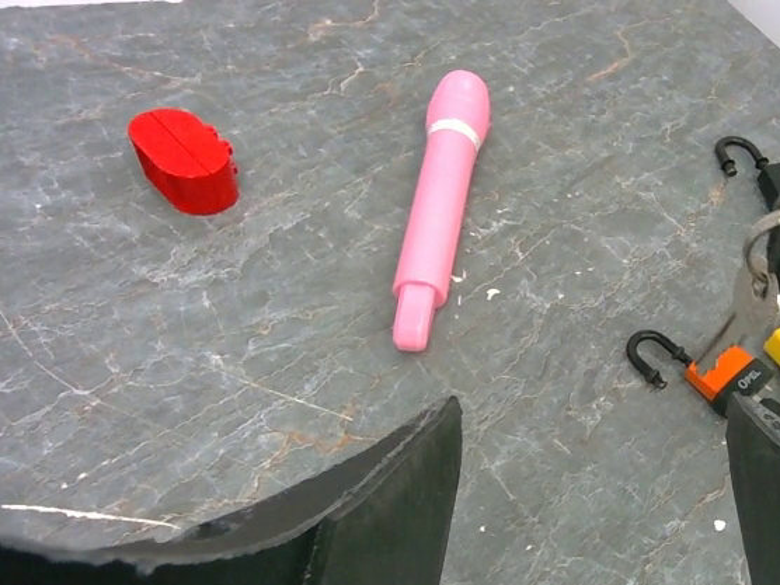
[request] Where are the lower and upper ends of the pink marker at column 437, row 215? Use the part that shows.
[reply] column 407, row 351 and column 468, row 72
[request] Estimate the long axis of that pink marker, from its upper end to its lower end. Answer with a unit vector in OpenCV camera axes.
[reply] (-0.20, 0.82, -0.54)
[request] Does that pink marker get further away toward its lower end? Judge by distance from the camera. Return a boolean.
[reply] False
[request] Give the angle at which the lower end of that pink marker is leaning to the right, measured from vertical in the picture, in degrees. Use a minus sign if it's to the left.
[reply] -12
